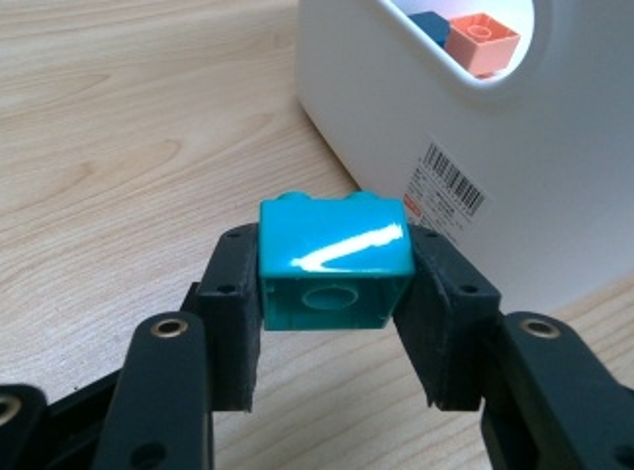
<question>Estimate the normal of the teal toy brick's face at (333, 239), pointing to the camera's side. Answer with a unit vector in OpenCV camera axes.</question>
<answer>(0.07, -0.49, -0.87)</answer>
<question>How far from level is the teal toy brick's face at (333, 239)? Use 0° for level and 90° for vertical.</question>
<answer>6 degrees</answer>
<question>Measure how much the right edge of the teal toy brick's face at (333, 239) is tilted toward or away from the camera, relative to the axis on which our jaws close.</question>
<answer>0 degrees</answer>
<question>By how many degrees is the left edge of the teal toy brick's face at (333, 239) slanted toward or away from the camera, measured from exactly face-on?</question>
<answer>7 degrees toward the camera</answer>
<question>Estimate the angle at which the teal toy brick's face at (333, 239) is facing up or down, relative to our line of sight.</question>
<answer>29 degrees up</answer>
